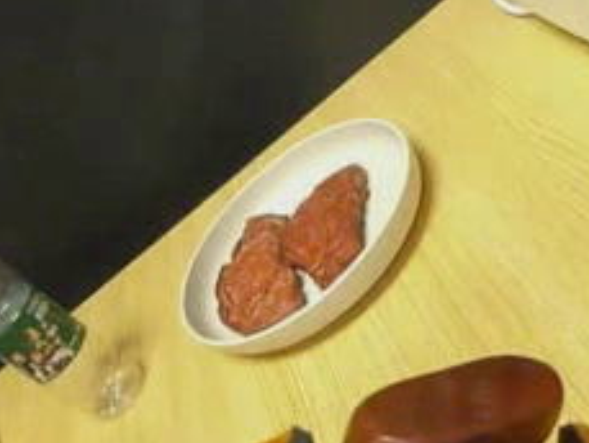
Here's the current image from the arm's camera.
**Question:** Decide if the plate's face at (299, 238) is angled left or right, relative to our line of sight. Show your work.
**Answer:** Normal (right, down, forward): [-0.66, -0.61, -0.44]
Result: Left.

